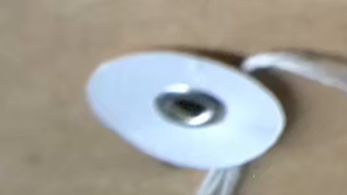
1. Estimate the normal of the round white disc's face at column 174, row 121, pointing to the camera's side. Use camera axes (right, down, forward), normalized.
x=-0.40, y=0.78, z=-0.49
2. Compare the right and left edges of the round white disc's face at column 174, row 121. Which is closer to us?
the right edge
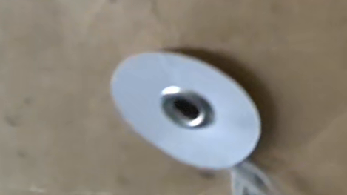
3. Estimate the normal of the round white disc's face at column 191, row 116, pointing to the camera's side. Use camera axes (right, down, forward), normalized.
x=-0.37, y=0.63, z=-0.68
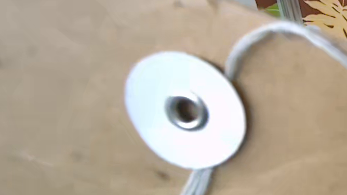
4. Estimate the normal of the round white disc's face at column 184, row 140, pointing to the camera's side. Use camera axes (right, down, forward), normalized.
x=-0.58, y=0.36, z=-0.73
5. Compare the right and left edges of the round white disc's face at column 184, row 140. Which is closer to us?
the right edge
